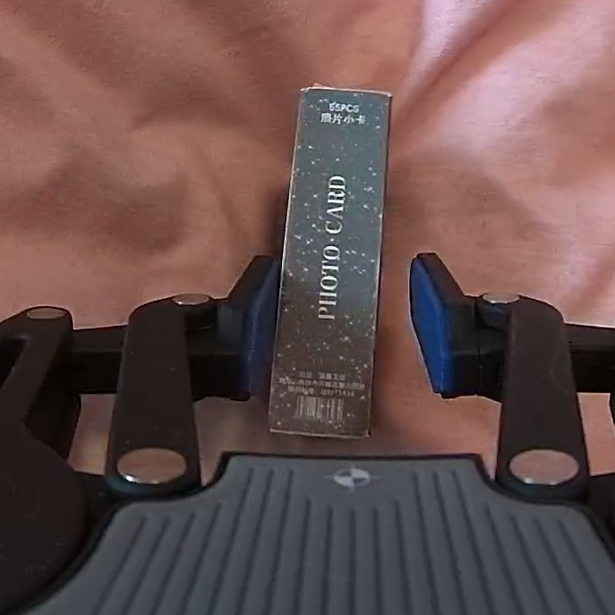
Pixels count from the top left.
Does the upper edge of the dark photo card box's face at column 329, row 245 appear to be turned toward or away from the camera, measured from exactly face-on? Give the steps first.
Normal (right, down, forward): (-0.01, -0.20, -0.98)
Result: away
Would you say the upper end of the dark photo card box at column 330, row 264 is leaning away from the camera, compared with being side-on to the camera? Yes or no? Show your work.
Ends: upper column 350, row 90; lower column 310, row 437
Axis, lower to upper (right, down, forward): (0.12, -0.97, 0.20)
Result: yes
